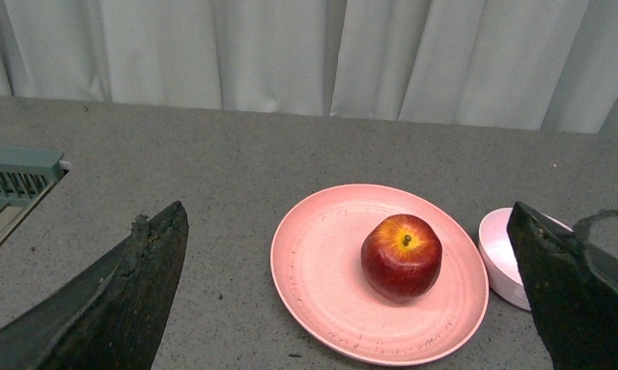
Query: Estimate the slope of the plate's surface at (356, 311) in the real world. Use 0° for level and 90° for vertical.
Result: 2°
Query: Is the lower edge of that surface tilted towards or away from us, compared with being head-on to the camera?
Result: towards us
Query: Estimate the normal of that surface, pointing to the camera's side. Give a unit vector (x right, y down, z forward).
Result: [0.04, -0.74, -0.67]
